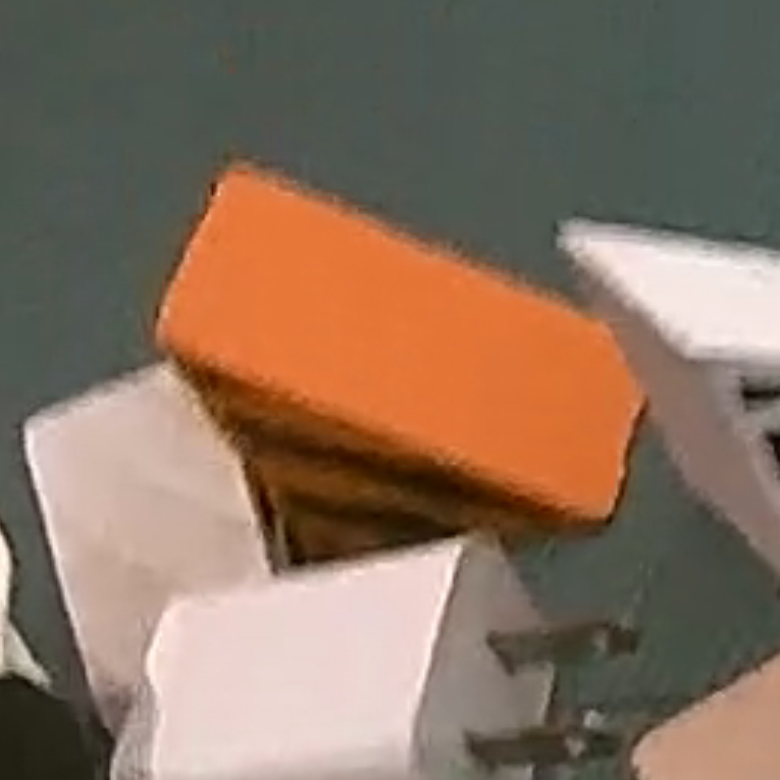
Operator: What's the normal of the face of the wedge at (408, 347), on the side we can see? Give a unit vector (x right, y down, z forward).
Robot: (0.28, -0.56, -0.78)
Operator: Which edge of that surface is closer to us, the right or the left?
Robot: The left edge.
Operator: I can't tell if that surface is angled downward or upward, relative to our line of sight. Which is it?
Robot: Upward.
